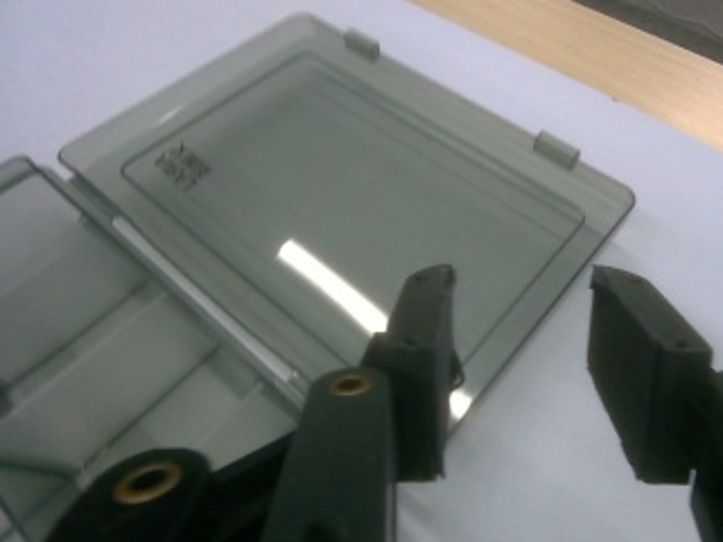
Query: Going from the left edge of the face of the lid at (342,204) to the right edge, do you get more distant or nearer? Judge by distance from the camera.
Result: nearer
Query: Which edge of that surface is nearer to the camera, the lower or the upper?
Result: lower
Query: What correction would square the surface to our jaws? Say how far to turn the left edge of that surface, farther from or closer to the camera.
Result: 0 degrees
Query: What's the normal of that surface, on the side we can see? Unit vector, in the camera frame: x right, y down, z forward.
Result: x=-0.19, y=-0.51, z=-0.84
